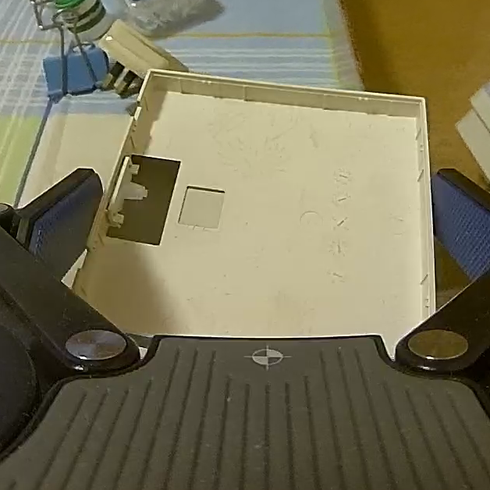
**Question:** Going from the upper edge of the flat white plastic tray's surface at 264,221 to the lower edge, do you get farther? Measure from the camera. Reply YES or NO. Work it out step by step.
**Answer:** Normal (right, down, forward): (-0.01, -0.40, -0.92)
Result: NO

